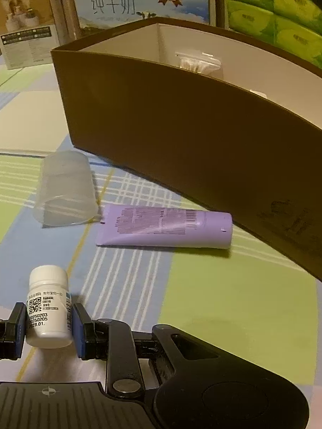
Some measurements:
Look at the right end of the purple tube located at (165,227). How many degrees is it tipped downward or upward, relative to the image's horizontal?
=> down by 3°
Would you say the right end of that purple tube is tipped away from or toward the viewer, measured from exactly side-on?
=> toward
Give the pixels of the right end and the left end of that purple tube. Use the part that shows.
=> (232,231) and (96,224)
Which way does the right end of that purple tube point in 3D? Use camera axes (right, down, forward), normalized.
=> [0.99, 0.02, -0.15]
